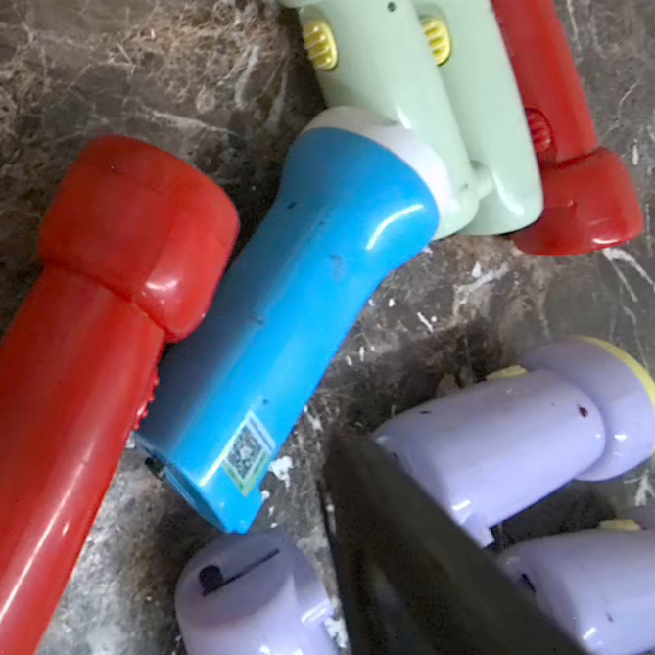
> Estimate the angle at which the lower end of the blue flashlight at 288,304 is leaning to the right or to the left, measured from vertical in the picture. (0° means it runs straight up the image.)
30 degrees to the left
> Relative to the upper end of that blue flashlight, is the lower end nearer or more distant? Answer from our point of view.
nearer
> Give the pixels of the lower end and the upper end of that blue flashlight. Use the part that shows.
177,493 and 395,121
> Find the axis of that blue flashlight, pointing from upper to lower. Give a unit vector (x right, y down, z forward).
[-0.49, 0.80, -0.33]
